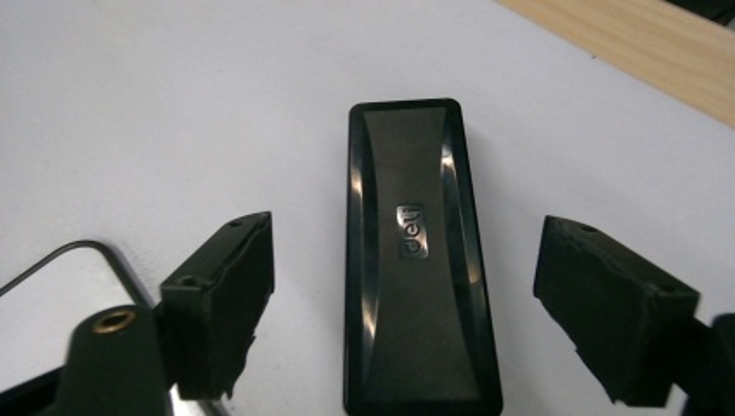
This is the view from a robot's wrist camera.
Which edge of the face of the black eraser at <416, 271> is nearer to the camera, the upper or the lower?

the lower edge

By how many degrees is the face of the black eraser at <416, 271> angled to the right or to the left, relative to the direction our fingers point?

7° to the left

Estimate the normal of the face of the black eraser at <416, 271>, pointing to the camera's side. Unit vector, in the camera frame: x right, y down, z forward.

[-0.08, -0.43, -0.90]

